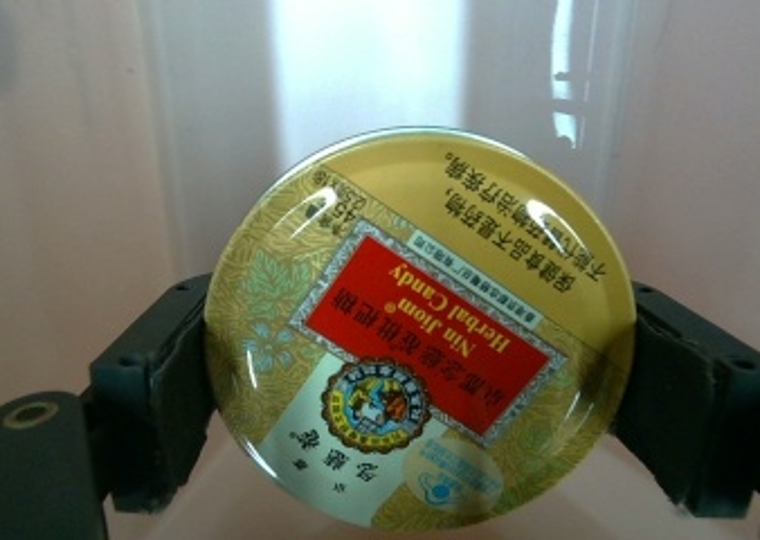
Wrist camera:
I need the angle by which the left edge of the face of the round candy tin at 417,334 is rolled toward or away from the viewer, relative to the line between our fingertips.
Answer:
1 degree away
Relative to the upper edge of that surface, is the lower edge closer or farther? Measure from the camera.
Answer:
Farther
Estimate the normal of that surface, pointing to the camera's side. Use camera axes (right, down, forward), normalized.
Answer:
x=0.02, y=0.25, z=-0.97
